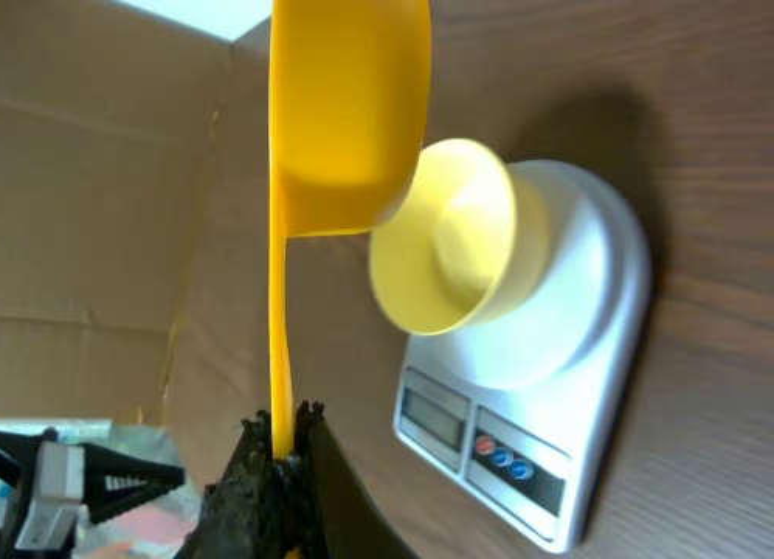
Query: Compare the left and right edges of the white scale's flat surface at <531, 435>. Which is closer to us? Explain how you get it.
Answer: Normal (right, down, forward): [-0.78, -0.04, -0.62]
Result: The right edge.
